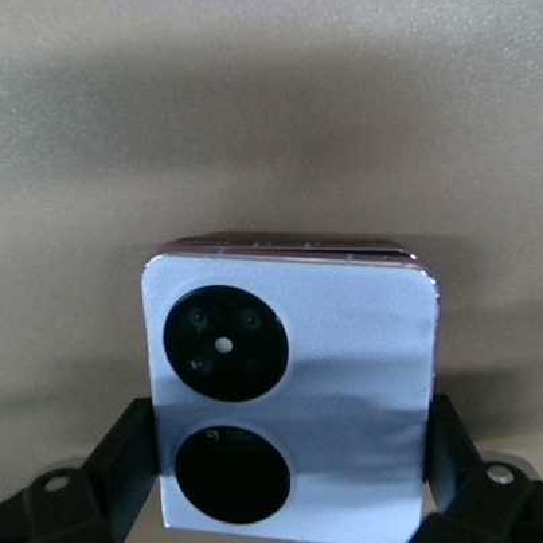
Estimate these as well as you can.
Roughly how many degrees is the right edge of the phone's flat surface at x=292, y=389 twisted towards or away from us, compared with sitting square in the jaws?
4 degrees towards.
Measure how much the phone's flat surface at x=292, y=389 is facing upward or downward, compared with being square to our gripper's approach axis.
8 degrees down.
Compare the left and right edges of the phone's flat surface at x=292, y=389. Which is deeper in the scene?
Left.
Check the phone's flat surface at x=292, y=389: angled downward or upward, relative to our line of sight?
Down.
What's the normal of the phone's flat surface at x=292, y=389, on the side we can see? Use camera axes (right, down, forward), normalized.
[-0.17, 0.33, -0.93]
